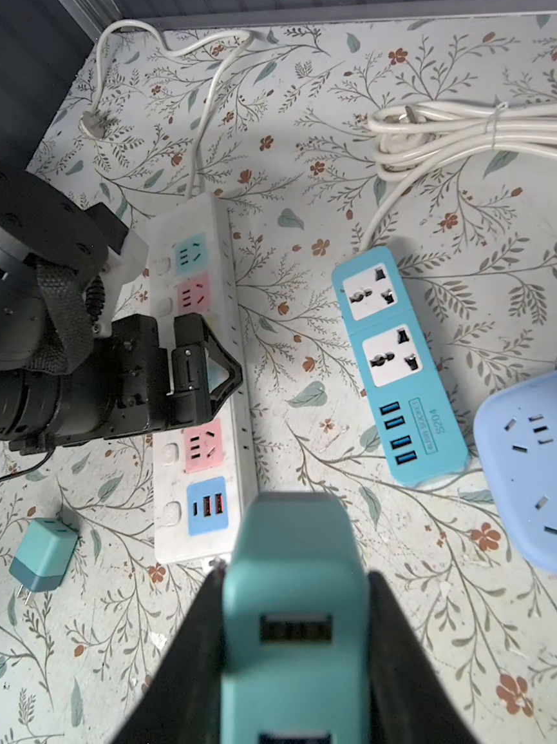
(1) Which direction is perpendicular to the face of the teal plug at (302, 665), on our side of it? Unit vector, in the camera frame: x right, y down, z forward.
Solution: [-0.07, 0.02, -1.00]
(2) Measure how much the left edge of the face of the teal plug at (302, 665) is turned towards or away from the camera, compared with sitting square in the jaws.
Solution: Away from the camera by 2°.
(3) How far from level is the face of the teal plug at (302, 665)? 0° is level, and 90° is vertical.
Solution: 28°.
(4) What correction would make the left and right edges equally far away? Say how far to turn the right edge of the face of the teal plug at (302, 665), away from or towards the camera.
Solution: Turn it away from the camera by 1°.
